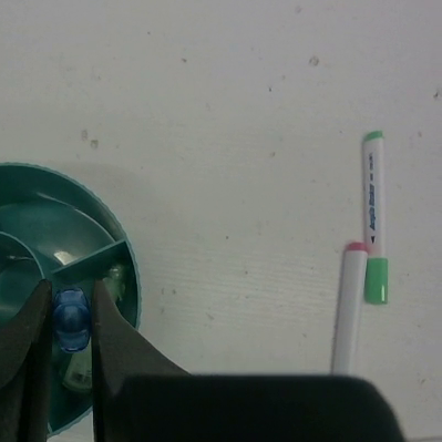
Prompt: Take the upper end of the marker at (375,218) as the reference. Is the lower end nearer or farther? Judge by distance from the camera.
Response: nearer

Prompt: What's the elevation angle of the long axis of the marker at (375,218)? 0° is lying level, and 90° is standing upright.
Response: 2°

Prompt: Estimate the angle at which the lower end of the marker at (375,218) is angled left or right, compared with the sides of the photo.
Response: right by 1°

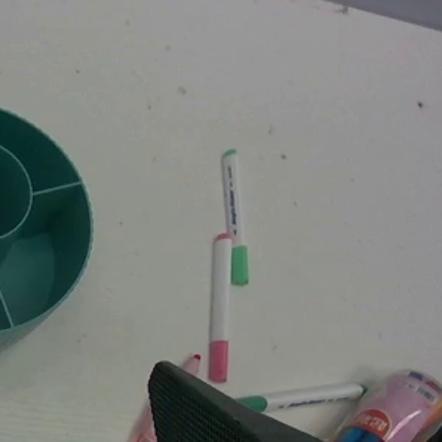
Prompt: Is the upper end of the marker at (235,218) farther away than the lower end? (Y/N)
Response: Y

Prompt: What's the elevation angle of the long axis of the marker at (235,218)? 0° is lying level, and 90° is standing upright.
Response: 2°

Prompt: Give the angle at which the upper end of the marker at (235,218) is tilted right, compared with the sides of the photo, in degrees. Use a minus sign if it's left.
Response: -7

